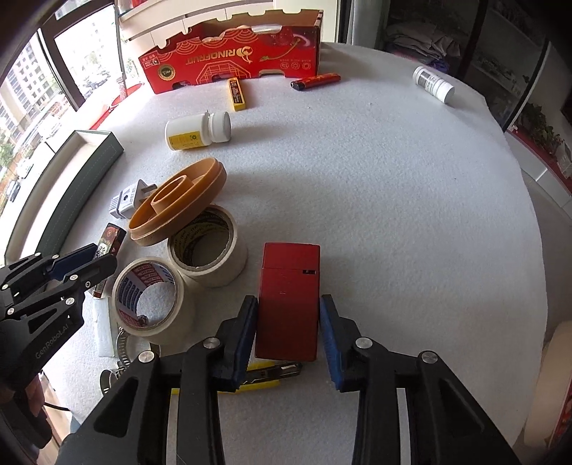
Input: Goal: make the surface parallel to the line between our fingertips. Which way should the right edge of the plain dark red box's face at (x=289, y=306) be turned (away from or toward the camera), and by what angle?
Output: Turn it 1° away from the camera
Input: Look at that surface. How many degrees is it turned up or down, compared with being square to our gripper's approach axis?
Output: 39° up
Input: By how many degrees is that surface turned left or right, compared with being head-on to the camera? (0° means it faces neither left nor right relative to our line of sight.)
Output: 1° left
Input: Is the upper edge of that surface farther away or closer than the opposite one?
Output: Farther away
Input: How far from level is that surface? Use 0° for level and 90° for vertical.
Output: 2°
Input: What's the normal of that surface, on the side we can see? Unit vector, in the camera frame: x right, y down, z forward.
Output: (-0.03, -0.46, -0.89)
